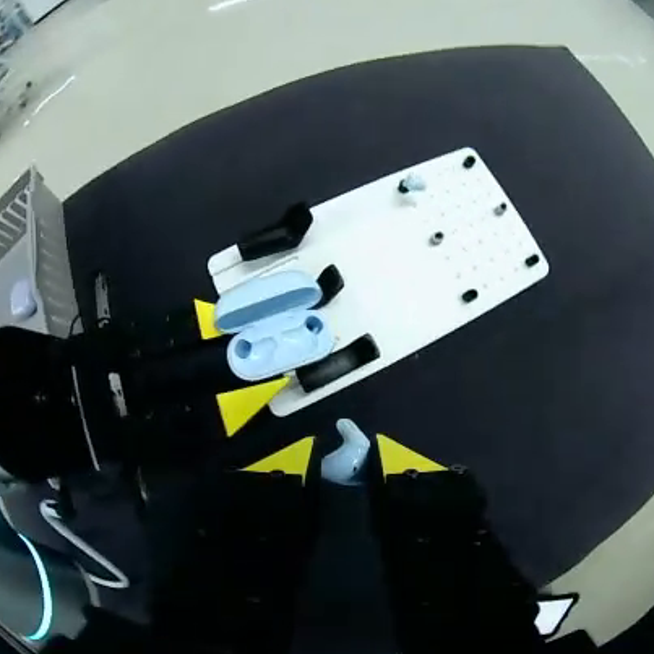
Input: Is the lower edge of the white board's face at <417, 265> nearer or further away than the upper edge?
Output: nearer
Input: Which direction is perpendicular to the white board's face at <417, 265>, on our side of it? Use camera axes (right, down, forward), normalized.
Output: [-0.05, -0.14, -0.99]
